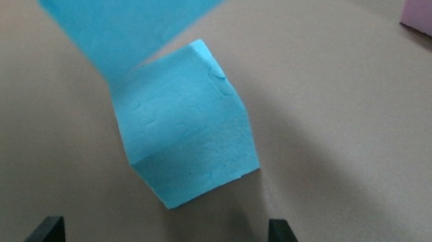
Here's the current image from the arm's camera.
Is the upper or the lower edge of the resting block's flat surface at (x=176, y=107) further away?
The upper edge.
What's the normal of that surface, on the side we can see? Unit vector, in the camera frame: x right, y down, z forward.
x=-0.20, y=-0.54, z=-0.82
